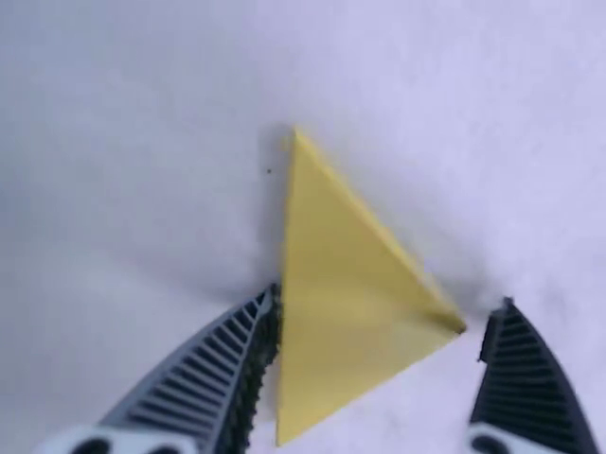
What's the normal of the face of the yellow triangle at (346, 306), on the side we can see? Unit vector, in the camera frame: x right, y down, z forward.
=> (-0.05, 0.36, -0.93)
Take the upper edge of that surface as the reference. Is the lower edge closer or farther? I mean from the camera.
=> Farther
